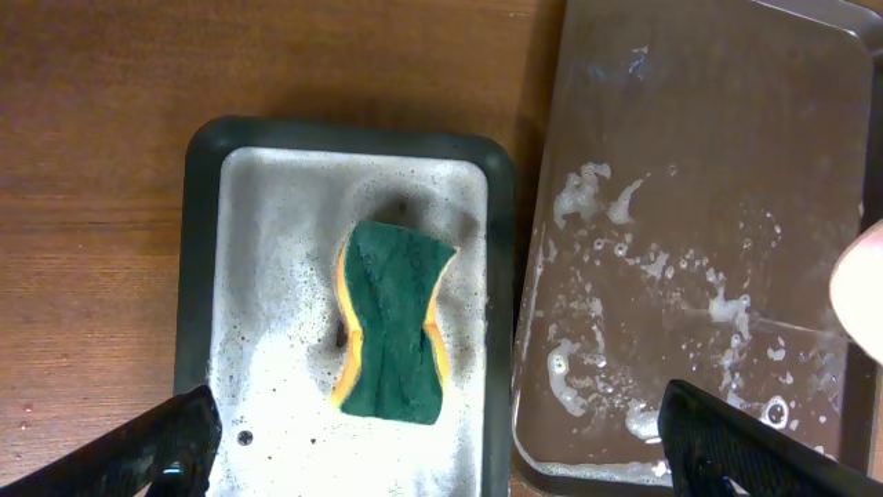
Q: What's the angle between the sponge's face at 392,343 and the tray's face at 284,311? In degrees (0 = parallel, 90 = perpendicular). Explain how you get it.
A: Normal (right, down, forward): [0.17, -0.07, -0.98]
Other normal: [0.17, -0.06, -0.98]
Result: 1°
